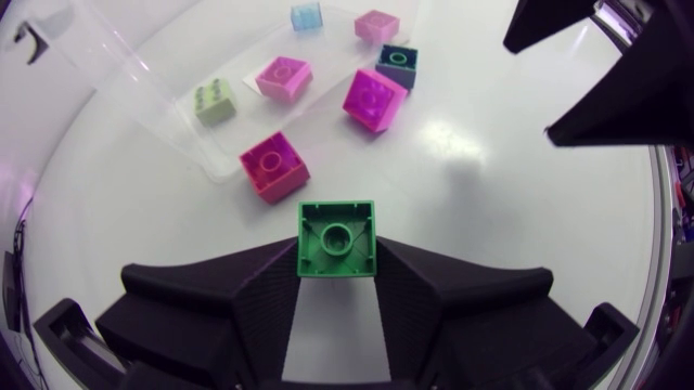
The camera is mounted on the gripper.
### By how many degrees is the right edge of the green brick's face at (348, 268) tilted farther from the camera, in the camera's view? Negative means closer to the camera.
0

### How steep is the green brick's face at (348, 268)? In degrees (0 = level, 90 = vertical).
3°.

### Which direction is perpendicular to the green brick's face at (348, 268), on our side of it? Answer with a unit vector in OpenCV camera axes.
(-0.01, -0.38, -0.93)

